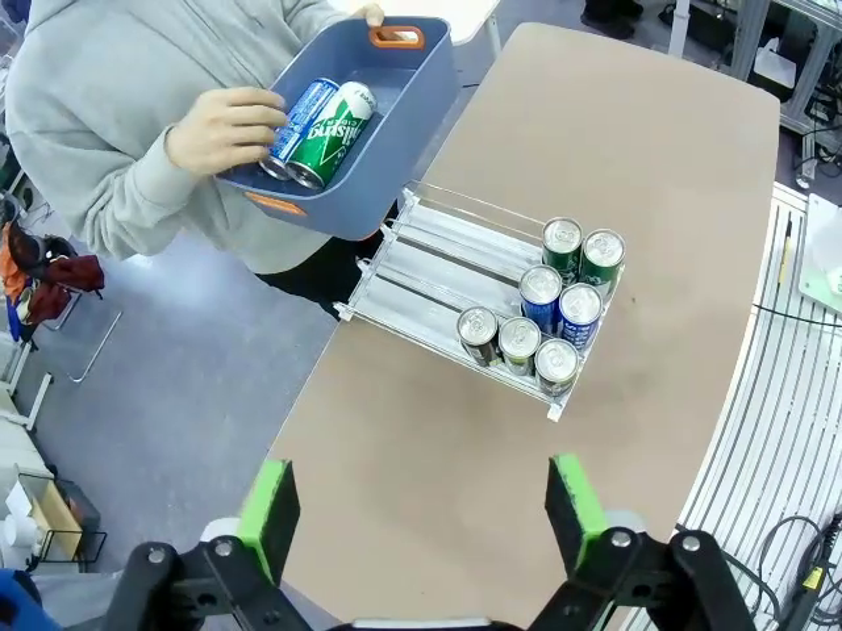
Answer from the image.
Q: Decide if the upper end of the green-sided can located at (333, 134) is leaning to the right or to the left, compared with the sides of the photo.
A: Right
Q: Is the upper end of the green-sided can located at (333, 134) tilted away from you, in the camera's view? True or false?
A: True
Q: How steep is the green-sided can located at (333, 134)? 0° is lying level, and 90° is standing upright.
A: 2 degrees
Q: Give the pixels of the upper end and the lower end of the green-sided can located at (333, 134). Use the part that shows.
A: (366, 86) and (302, 183)
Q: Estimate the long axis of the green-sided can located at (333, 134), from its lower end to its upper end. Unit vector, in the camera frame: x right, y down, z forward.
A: x=0.44, y=-0.88, z=0.16
